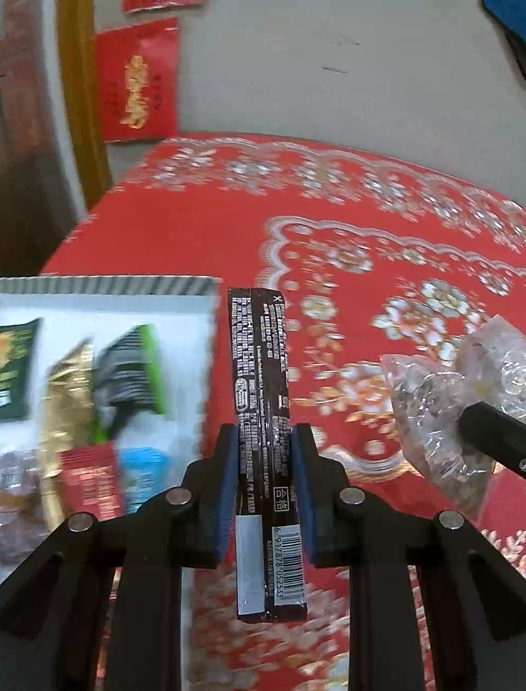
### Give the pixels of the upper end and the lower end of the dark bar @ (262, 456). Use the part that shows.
(254, 286) and (272, 623)

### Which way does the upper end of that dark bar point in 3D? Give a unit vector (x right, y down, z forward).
(-0.05, -0.87, 0.49)

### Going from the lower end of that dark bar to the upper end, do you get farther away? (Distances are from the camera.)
yes

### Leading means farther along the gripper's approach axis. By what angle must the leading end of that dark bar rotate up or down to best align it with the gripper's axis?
turn it 46° down

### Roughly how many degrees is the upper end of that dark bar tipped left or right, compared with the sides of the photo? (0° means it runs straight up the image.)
3° left

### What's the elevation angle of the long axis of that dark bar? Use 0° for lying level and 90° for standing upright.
7°

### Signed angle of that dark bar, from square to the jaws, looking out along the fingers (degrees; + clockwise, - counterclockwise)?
-4

